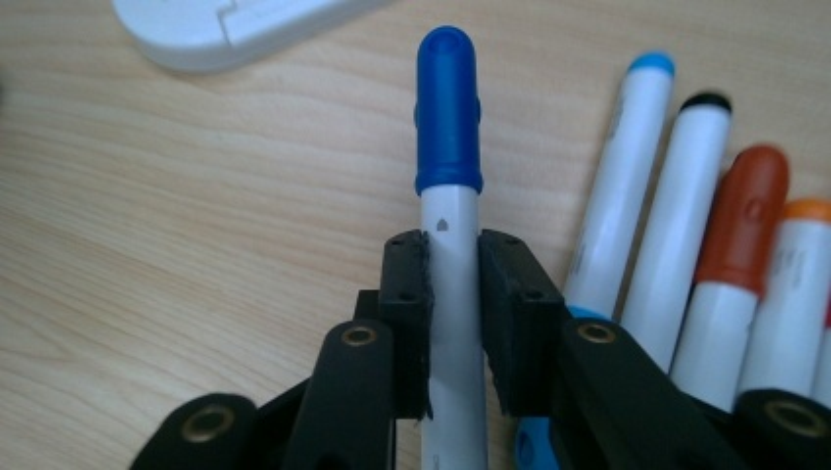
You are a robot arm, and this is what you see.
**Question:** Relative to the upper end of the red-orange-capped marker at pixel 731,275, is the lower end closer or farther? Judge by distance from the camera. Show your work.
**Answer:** Ends: lower 694,398; upper 770,145
Axis, upper to lower (right, down, forward): (-0.40, 0.90, -0.17)
Result: Closer.

